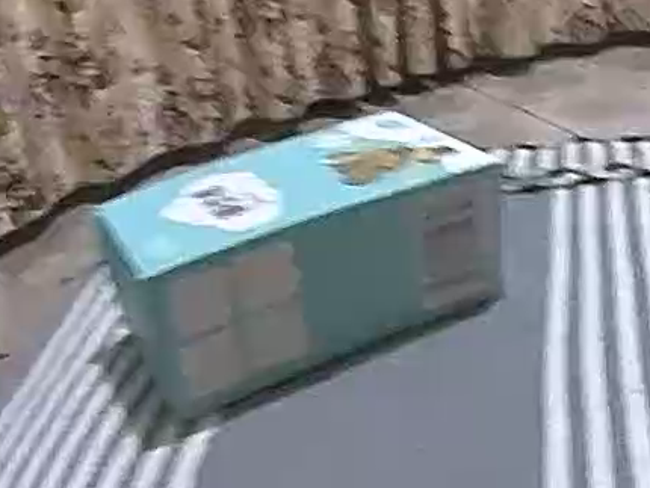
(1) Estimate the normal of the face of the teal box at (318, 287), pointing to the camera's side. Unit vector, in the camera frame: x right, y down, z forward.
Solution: [0.36, 0.24, -0.90]
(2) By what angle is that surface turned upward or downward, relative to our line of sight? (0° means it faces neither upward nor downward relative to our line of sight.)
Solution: 17 deg downward
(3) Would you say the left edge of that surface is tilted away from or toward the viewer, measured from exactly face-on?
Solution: toward the viewer
